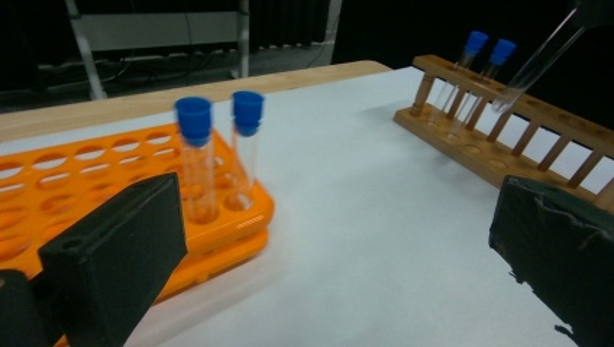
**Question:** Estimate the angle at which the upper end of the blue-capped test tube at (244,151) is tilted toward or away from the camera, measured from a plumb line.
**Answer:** Away by 1°

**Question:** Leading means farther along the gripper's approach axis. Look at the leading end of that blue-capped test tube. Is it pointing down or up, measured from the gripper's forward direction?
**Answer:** Down

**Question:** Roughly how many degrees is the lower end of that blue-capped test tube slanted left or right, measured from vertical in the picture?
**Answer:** Left by 3°

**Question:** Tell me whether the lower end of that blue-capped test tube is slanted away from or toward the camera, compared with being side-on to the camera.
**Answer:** Away

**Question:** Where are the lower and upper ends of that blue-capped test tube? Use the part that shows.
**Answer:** (241,210) and (247,91)

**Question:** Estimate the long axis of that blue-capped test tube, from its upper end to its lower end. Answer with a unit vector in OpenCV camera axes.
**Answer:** [-0.16, 0.78, 0.61]

